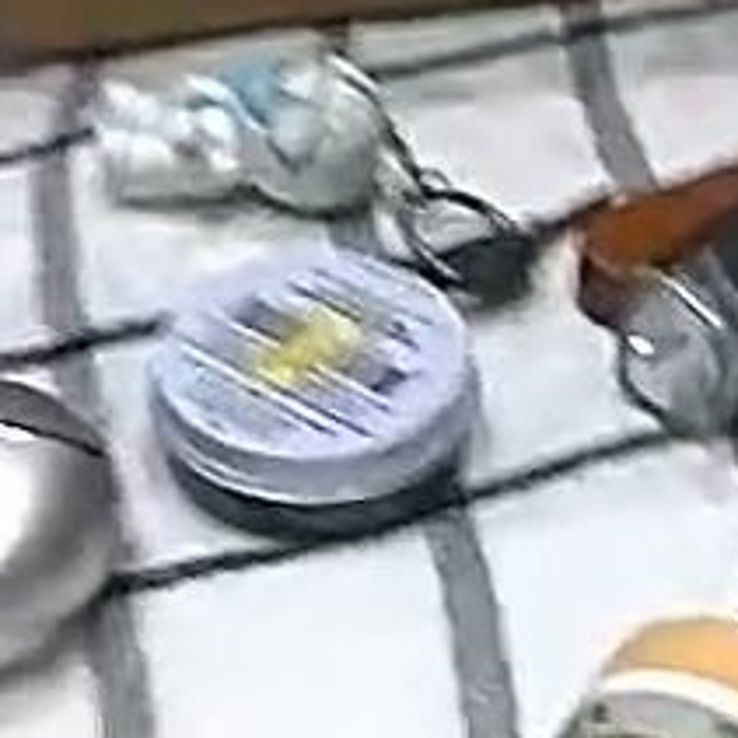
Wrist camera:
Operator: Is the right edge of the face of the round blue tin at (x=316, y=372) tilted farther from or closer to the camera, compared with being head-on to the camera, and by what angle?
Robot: Closer to the camera by 4 degrees.
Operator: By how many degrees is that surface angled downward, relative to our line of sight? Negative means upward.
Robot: -49
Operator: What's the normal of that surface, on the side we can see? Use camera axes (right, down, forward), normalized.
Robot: [-0.03, -0.75, -0.66]
